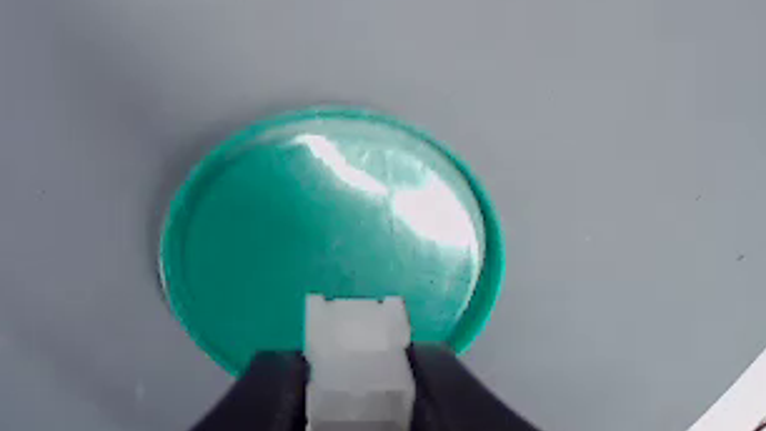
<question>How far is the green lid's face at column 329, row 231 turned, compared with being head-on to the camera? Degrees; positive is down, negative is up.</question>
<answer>14</answer>
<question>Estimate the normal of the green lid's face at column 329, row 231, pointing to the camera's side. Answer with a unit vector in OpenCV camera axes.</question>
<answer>(0.08, 0.22, -0.97)</answer>
